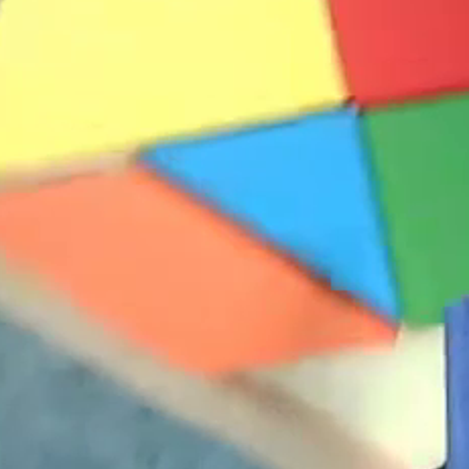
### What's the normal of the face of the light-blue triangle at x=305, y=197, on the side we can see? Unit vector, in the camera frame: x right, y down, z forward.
(-0.31, 0.31, -0.90)

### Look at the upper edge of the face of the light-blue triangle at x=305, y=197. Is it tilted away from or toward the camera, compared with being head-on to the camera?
toward

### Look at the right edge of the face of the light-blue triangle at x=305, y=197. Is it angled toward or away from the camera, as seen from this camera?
toward

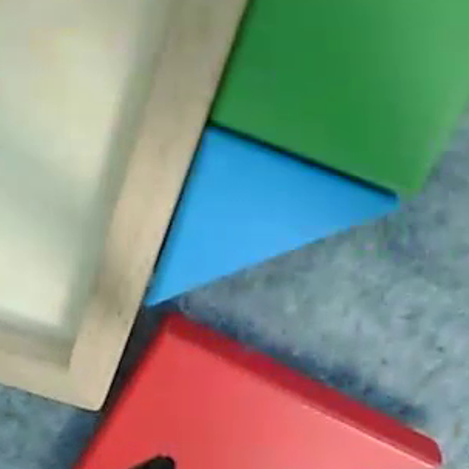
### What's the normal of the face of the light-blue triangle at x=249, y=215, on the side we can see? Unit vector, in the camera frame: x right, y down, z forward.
(-0.04, 0.46, -0.89)

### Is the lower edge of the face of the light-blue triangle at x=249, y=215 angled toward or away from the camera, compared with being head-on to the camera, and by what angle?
26 degrees away

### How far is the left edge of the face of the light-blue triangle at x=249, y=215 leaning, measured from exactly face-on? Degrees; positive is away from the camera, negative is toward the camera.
1

